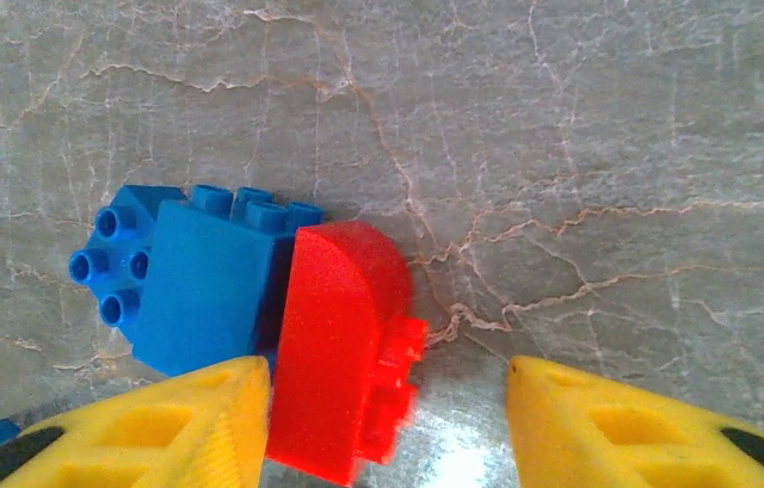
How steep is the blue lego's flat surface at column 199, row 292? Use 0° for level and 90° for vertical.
0 degrees

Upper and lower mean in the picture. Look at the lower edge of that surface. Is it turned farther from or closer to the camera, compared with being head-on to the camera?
Farther from the camera

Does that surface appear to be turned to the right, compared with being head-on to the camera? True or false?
False

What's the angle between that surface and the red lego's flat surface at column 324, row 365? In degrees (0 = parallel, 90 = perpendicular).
8 degrees

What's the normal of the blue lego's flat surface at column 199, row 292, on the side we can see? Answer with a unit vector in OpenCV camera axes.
x=-0.38, y=0.07, z=-0.92

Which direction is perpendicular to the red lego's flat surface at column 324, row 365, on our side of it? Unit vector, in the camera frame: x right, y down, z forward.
x=-0.25, y=0.13, z=-0.96

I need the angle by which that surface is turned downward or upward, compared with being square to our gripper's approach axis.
23 degrees upward

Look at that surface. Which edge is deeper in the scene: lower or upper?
The lower edge

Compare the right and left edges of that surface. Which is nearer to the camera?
The right edge

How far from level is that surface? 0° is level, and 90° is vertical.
8 degrees

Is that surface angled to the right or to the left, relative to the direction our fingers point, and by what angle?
15 degrees to the left

